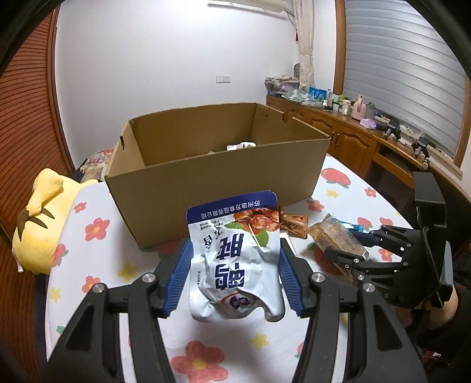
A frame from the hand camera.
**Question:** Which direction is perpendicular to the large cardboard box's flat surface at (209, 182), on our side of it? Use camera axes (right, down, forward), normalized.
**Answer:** x=0.40, y=0.62, z=-0.67

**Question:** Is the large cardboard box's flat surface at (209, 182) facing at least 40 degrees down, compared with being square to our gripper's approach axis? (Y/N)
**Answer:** N

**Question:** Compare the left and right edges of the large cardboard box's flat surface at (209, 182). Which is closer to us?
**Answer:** the left edge

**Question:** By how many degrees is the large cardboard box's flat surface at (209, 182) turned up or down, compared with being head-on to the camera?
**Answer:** down by 38 degrees

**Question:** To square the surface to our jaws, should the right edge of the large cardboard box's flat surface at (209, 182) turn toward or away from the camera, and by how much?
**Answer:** turn it toward the camera by 23 degrees

